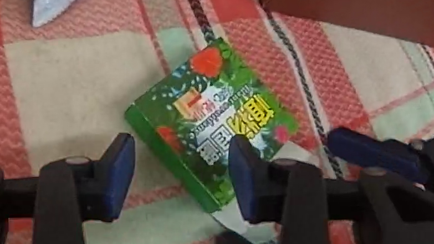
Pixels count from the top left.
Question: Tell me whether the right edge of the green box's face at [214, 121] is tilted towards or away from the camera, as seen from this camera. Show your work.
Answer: Normal (right, down, forward): [0.39, -0.30, -0.87]
Result: away

